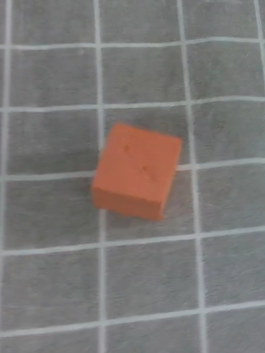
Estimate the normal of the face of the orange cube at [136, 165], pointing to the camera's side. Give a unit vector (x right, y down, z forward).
x=-0.01, y=-0.37, z=-0.93
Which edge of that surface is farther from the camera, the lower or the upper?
the upper edge
